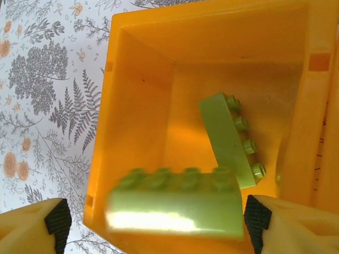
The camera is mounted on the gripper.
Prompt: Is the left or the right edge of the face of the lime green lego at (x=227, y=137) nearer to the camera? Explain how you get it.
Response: Normal (right, down, forward): (-0.49, -0.05, -0.87)
Result: The right edge

